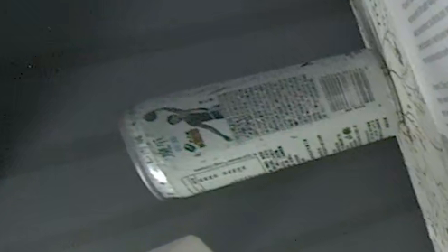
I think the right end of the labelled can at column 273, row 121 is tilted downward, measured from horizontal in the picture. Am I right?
No
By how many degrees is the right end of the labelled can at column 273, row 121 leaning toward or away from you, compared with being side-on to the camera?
2 deg toward me
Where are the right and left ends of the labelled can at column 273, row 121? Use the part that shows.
column 392, row 87 and column 133, row 161
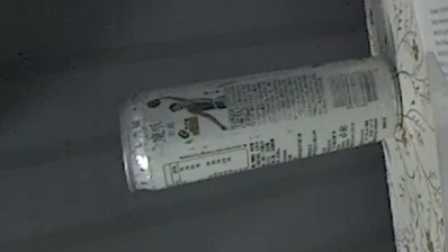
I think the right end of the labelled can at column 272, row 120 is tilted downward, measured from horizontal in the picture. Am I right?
No
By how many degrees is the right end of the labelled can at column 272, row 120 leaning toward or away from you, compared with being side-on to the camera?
4 deg away from me
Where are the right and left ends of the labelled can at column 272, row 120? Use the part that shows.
column 398, row 94 and column 122, row 150
